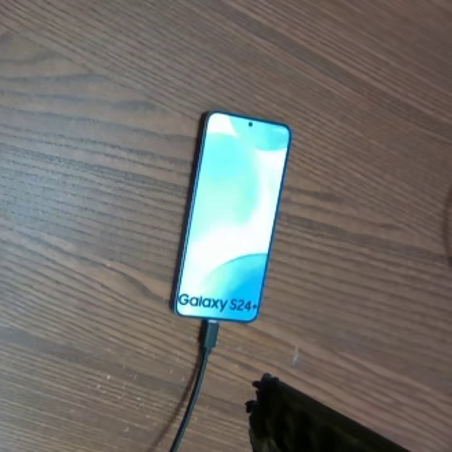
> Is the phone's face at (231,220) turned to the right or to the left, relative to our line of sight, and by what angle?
to the right by 36 deg
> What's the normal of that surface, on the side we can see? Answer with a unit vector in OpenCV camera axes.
(0.58, 0.07, -0.81)
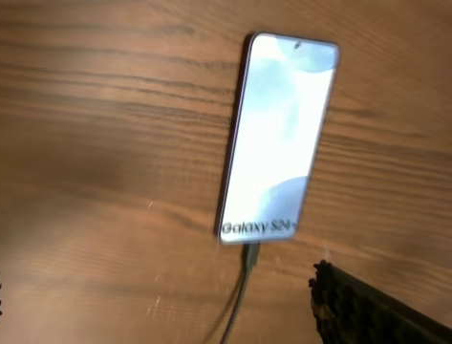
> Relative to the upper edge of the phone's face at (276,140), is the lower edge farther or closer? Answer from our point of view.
farther
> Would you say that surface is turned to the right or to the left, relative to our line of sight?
to the right
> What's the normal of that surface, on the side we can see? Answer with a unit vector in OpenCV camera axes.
(0.47, 0.29, -0.83)
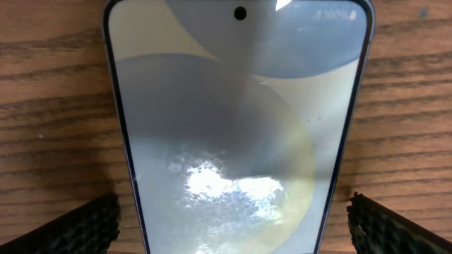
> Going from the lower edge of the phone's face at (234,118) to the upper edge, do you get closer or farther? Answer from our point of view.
closer
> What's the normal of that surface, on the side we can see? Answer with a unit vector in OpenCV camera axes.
(0.02, 0.40, -0.92)
